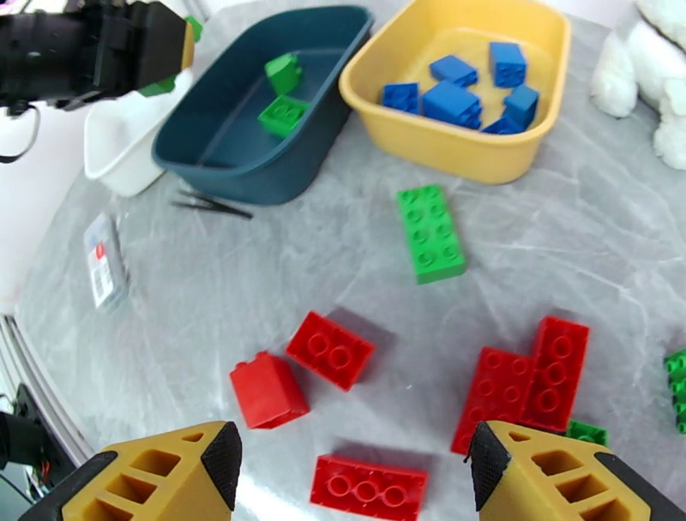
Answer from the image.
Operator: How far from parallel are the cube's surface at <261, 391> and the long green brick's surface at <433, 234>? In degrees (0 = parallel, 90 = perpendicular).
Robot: 2 deg
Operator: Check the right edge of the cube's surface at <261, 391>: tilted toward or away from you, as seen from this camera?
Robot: toward me
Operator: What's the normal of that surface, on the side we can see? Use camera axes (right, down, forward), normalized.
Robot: (-0.26, -0.42, -0.87)
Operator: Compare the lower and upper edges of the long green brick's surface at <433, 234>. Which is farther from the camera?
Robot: the upper edge
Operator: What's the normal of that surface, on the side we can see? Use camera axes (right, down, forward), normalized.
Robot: (-0.27, -0.40, -0.88)
